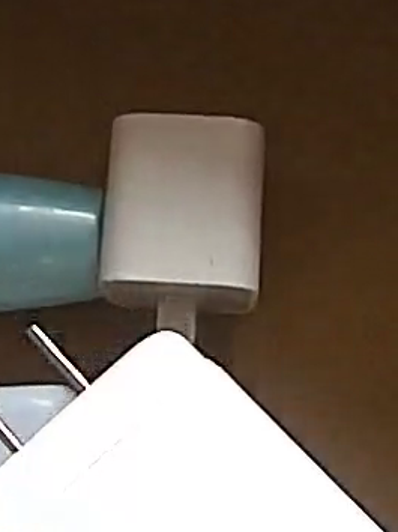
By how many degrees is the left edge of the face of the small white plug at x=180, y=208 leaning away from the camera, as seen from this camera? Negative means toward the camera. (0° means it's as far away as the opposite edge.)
2
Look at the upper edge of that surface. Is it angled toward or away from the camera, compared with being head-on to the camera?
Away
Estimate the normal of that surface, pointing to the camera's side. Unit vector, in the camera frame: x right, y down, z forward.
(-0.01, -0.20, -0.98)
